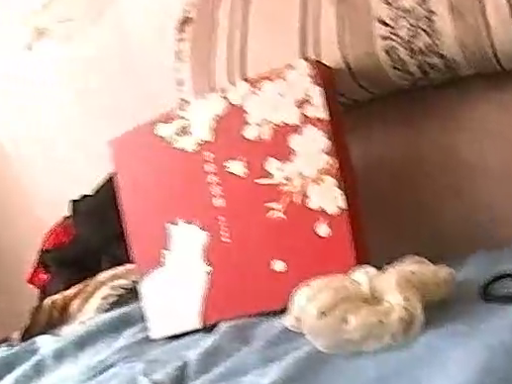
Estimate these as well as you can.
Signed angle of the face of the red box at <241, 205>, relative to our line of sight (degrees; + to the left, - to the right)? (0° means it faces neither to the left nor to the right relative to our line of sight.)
30
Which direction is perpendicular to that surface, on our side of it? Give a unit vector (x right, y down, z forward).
x=-0.48, y=-0.06, z=-0.88
